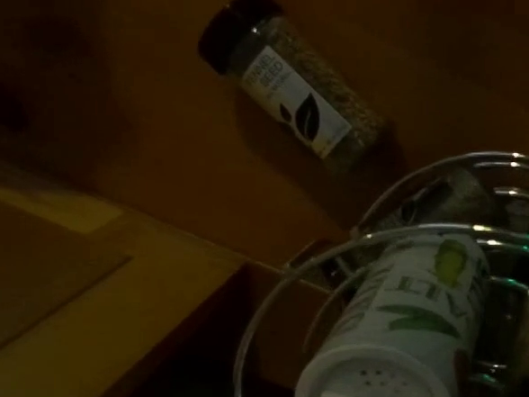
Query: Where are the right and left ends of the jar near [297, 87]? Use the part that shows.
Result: [368, 152] and [217, 14]
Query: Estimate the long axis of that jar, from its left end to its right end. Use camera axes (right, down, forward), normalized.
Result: x=0.75, y=0.66, z=-0.10
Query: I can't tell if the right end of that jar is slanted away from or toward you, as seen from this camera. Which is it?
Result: Toward.
